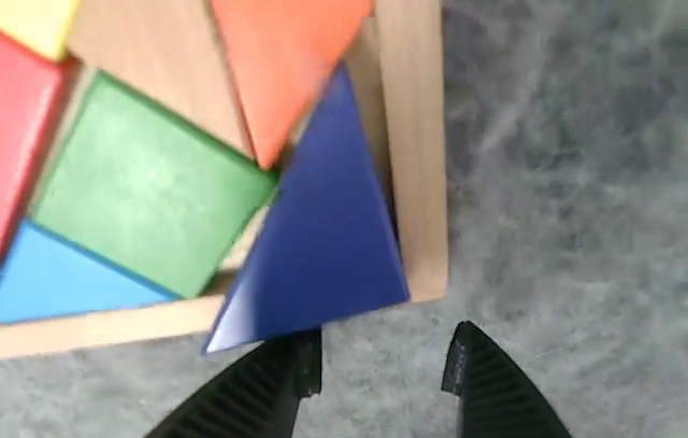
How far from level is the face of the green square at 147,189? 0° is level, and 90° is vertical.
1 degree

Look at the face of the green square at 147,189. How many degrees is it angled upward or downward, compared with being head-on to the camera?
28 degrees down

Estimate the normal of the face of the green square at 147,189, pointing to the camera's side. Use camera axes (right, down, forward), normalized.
(0.02, 0.50, -0.87)

